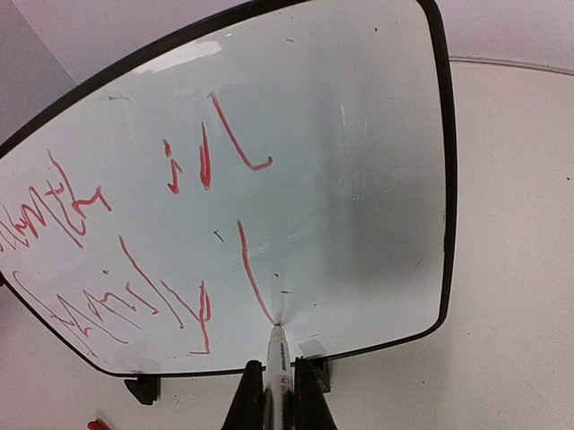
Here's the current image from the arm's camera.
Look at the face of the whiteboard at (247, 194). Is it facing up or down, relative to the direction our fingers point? down
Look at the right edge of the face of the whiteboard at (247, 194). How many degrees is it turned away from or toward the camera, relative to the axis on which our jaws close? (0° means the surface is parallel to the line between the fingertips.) 0°
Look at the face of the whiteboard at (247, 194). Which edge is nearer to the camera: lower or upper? upper
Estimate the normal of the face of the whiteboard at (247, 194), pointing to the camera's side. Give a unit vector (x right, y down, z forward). [0.02, 0.59, -0.81]
